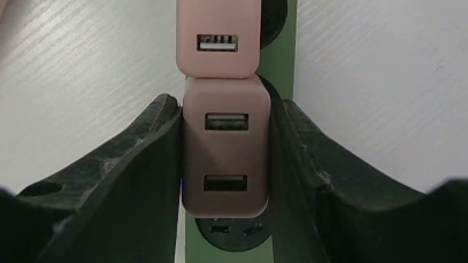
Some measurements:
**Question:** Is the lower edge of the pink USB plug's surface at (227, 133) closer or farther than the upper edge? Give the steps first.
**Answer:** Normal (right, down, forward): x=0.04, y=0.28, z=-0.96
Result: Farther.

